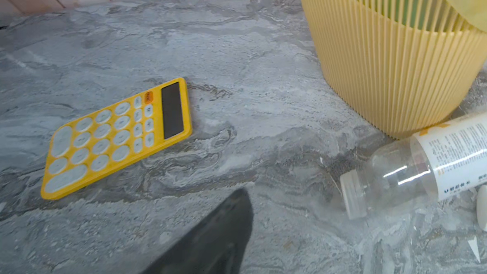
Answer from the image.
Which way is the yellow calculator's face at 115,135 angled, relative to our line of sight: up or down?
up

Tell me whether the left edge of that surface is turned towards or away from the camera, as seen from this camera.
away from the camera

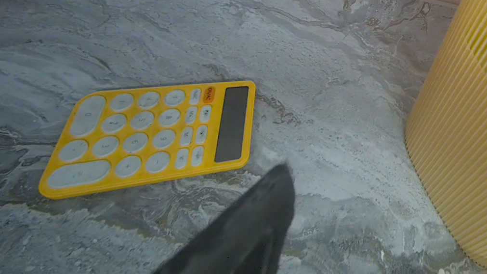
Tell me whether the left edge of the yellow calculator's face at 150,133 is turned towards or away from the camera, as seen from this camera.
away from the camera

